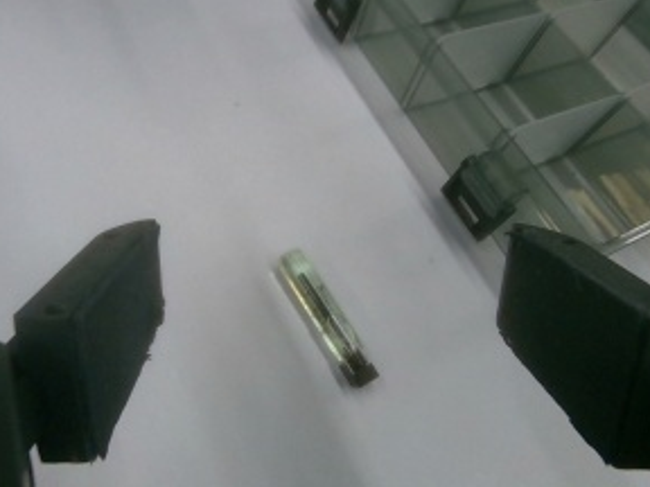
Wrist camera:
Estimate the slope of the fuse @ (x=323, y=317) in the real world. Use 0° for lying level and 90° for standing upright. 2 degrees
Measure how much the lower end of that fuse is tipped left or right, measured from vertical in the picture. right by 32 degrees
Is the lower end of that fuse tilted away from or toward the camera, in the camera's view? toward
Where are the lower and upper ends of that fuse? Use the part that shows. (x=365, y=385) and (x=283, y=254)
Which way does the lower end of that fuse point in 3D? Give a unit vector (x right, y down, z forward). (0.53, 0.80, -0.30)
